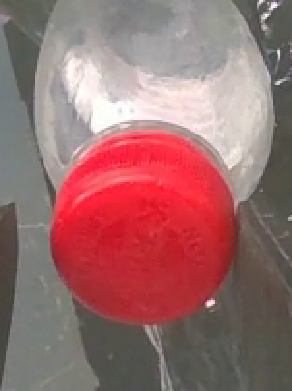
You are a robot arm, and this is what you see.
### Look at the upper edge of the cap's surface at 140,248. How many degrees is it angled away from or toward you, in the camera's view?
Toward by 27°

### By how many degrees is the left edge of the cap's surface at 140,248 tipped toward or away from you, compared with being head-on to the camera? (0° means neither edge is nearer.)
Away by 2°

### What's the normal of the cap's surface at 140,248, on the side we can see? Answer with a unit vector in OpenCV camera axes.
x=-0.03, y=0.40, z=-0.91

